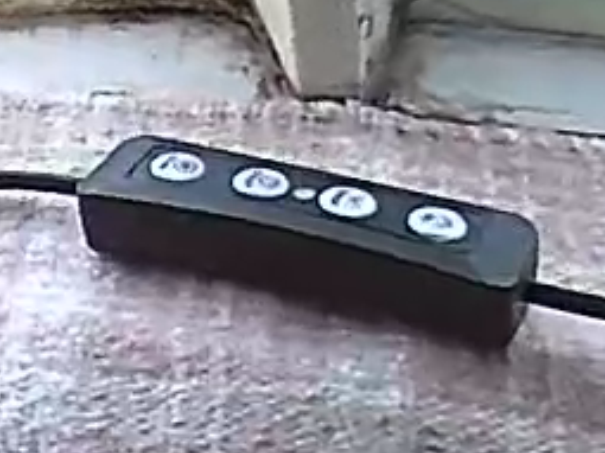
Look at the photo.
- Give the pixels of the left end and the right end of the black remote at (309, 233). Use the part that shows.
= (80, 186) and (533, 295)
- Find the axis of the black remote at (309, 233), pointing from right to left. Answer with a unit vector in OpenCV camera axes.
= (-0.94, -0.17, 0.30)
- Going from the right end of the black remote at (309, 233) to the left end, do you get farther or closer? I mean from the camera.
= Farther
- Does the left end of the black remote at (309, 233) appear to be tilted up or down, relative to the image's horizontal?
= Up
